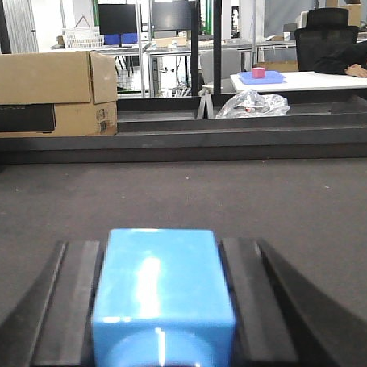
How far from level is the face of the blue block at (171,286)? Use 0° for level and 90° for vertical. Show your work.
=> Normal (right, down, forward): (0.03, -0.91, -0.41)
Up: (-0.04, -0.92, -0.39)
Result: 4 degrees.
